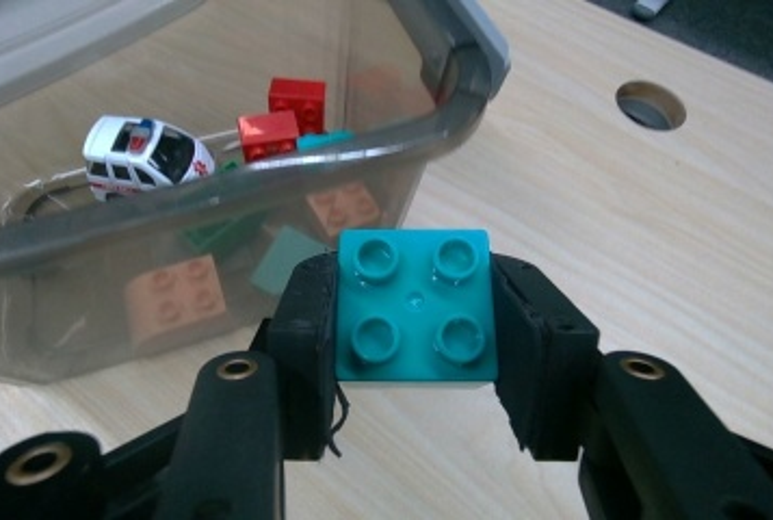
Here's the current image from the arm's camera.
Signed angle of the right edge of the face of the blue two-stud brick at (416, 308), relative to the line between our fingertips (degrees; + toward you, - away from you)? 2
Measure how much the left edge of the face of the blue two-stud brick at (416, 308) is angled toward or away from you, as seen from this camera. 3° toward
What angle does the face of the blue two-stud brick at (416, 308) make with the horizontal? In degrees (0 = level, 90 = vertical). 8°
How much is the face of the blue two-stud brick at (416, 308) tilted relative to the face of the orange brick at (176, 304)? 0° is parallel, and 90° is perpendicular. 90°
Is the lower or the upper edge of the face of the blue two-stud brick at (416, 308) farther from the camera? Upper
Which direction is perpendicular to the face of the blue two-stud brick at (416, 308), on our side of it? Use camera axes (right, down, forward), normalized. [0.00, -0.38, -0.93]
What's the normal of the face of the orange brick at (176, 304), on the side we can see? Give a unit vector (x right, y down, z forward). [0.35, 0.87, -0.35]
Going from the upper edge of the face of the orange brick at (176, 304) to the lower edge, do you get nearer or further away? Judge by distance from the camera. Further away
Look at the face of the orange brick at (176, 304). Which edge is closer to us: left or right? Left
